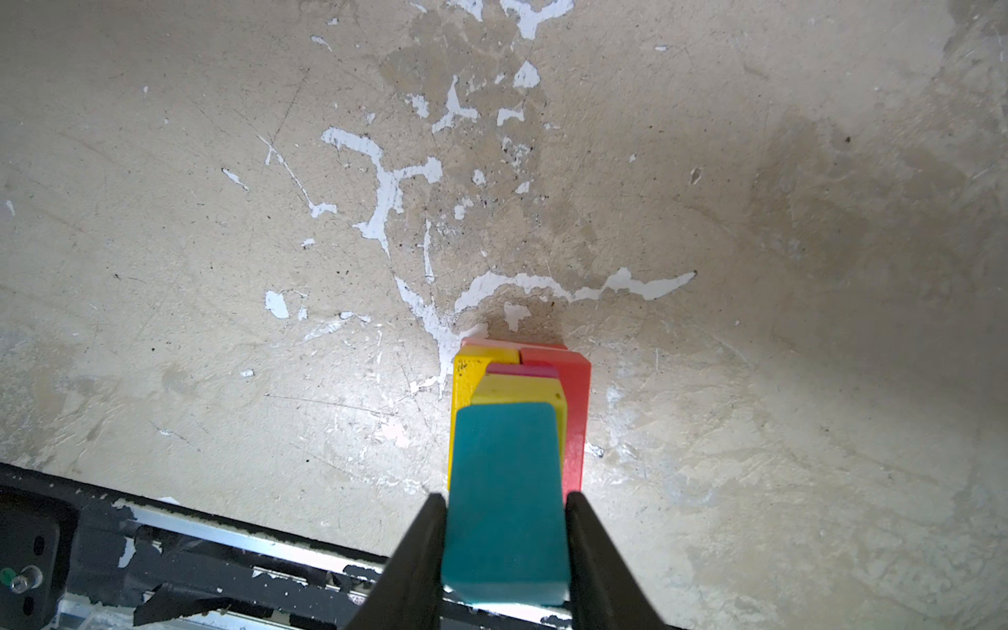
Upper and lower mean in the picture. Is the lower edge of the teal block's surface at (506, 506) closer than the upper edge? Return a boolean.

true

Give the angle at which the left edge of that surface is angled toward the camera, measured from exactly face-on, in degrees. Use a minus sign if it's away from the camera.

0

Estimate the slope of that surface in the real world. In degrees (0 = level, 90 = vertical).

47 degrees

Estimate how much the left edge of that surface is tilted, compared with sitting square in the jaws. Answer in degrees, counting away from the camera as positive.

1

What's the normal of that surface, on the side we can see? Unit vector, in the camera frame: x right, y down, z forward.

(0.00, -0.69, -0.72)

